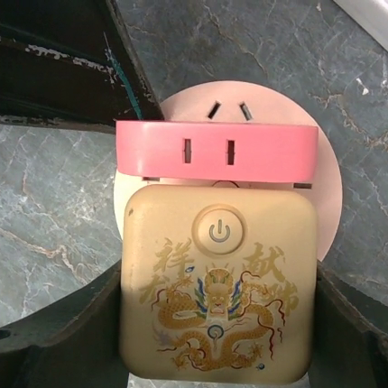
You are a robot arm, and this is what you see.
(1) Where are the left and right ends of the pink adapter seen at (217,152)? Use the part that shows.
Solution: (117,150) and (316,155)
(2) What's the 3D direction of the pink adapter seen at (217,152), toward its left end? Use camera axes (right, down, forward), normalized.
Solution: x=-0.97, y=-0.04, z=0.23
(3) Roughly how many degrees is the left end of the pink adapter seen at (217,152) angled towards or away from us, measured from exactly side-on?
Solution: 11 deg away.
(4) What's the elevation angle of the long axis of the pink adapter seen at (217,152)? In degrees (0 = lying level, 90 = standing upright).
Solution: 4 deg.
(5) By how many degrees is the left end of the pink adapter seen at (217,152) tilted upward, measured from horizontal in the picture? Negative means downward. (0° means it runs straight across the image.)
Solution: 1
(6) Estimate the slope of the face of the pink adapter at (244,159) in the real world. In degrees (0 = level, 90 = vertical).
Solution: 3 deg.
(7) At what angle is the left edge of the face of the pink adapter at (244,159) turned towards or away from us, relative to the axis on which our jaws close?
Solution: 8 deg away.
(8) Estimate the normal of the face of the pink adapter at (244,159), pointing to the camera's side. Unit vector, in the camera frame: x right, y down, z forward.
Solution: x=-0.22, y=-0.03, z=-0.98
